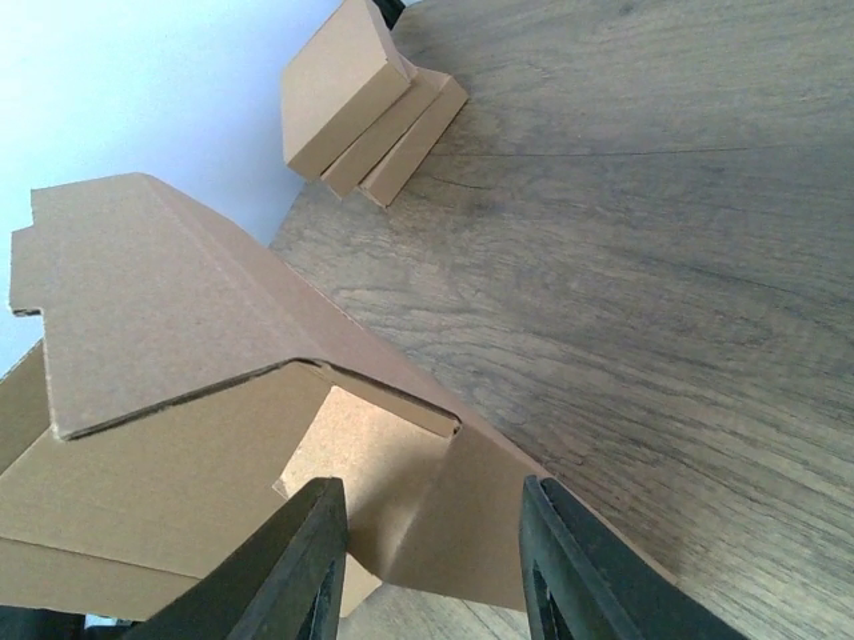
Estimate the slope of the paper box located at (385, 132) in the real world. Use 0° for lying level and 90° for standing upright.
2 degrees
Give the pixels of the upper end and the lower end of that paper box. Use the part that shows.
(441, 71) and (331, 189)
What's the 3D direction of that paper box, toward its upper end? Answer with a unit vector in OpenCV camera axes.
x=0.71, y=-0.66, z=-0.24
